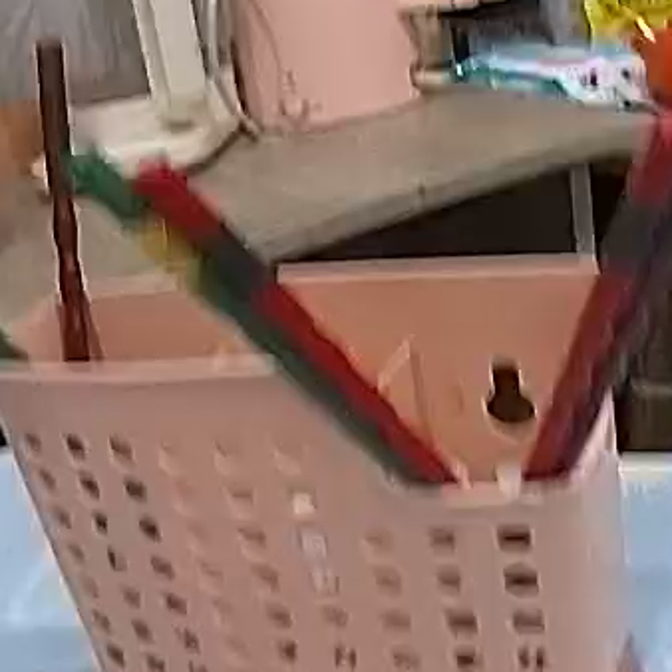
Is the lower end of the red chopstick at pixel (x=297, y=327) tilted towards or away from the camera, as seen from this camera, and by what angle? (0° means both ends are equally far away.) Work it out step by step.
Ends: lower (x=449, y=492); upper (x=144, y=166)
Axis, upper to lower (right, down, forward): [0.55, 0.61, 0.57]
Result: away by 34 degrees
